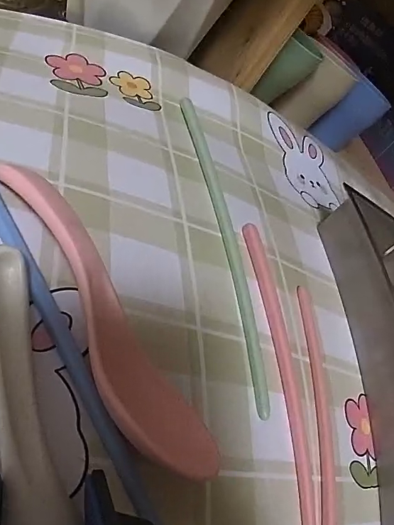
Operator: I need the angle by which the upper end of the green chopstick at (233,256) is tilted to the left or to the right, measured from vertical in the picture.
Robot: 14 degrees to the left
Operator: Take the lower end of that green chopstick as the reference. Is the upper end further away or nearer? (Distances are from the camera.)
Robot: further away
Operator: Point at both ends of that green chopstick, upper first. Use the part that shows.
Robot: (183,97) and (264,420)
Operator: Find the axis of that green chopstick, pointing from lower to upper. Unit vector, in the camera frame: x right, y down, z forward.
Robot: [-0.14, -0.80, 0.58]
